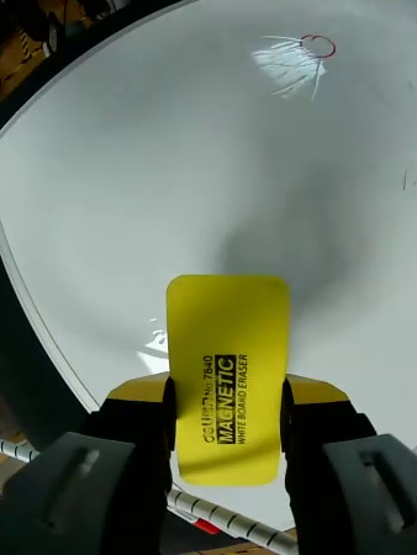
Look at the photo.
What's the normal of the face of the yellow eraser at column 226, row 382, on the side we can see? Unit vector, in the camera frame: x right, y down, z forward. (-0.05, -0.02, -1.00)
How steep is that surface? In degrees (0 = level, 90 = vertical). 5°
